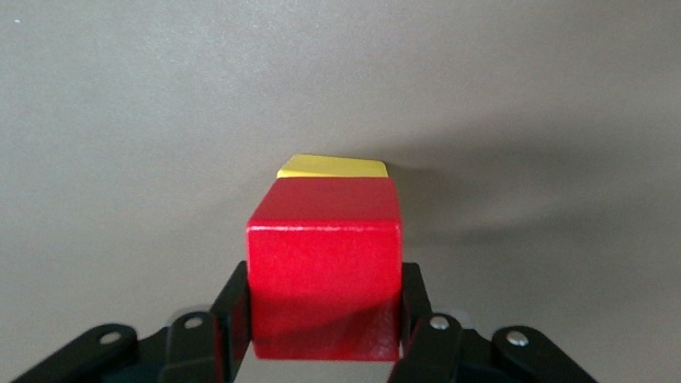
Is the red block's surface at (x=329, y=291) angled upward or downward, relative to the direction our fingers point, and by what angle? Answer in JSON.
{"direction": "down", "degrees": 2}
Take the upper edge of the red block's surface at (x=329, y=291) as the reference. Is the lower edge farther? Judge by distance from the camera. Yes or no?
yes
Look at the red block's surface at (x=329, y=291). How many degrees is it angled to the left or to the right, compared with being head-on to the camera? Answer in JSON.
{"direction": "left", "degrees": 6}
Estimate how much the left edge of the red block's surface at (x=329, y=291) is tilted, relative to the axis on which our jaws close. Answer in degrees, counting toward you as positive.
-2
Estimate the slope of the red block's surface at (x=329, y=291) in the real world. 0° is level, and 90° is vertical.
2 degrees
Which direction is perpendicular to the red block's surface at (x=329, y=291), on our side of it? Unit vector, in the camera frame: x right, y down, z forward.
[-0.06, 0.28, -0.96]
